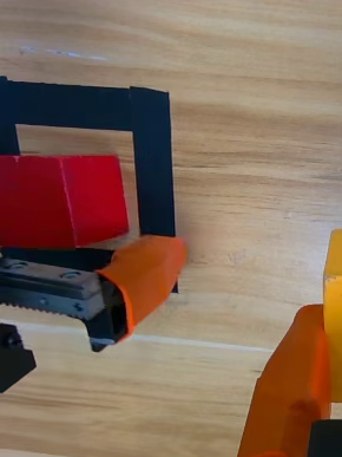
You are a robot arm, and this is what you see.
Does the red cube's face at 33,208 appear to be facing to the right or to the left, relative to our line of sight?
left
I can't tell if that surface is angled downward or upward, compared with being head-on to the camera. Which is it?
down
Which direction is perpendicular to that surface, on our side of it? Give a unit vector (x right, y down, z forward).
[-0.45, 0.18, -0.88]
